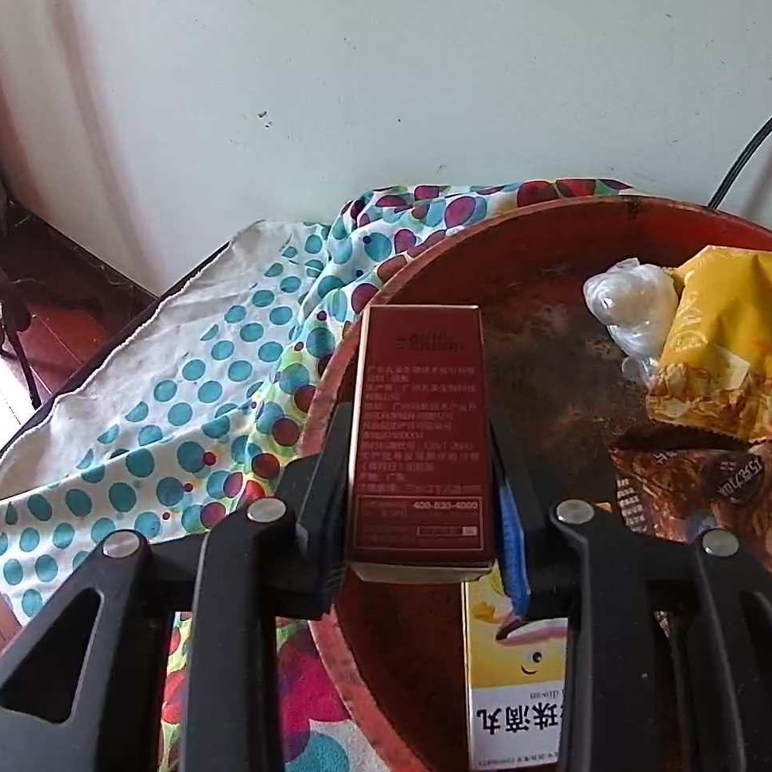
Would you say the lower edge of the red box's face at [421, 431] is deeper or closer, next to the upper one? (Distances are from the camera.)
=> closer
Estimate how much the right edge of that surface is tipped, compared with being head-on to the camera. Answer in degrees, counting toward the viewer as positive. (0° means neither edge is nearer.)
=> 1
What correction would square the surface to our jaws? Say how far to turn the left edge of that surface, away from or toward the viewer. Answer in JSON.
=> {"turn": "toward", "degrees": 2}
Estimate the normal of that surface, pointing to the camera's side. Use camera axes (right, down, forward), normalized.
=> (-0.07, -0.51, -0.86)
